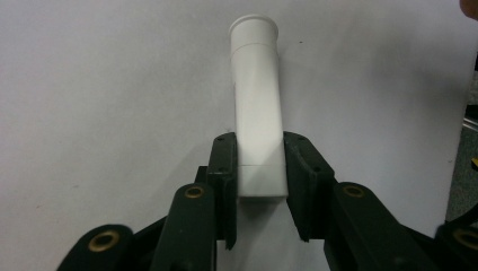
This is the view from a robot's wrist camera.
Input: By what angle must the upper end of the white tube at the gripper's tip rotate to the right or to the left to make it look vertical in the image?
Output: turn it 6° to the right
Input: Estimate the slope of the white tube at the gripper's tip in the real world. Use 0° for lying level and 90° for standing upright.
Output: 1°
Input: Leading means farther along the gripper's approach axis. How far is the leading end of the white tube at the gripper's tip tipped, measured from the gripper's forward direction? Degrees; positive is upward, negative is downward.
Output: 46
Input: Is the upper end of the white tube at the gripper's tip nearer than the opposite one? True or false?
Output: false
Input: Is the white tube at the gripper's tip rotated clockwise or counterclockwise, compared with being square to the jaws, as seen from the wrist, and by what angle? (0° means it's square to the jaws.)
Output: 5° counterclockwise
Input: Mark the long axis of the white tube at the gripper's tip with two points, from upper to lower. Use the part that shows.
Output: 247,15 and 267,198
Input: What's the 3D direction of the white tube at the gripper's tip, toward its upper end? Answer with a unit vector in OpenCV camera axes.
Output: [-0.06, -0.90, 0.44]
